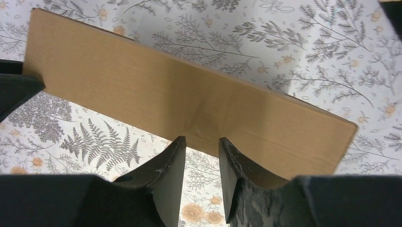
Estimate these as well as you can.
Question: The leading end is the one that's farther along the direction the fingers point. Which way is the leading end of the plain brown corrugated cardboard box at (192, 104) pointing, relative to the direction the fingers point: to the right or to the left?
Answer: to the left

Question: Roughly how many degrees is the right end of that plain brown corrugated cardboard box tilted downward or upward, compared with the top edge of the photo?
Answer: downward by 19 degrees

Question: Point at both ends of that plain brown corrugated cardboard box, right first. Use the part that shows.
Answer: (346, 156) and (21, 46)

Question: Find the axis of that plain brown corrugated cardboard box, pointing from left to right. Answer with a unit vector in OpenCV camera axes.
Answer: x=0.95, y=0.32, z=-0.05

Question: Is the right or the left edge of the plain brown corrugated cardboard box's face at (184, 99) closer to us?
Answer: the right edge

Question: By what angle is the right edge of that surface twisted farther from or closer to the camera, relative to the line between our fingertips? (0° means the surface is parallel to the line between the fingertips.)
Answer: closer to the camera by 6 degrees

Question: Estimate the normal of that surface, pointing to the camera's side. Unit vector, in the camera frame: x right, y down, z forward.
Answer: x=-0.12, y=0.19, z=-0.97

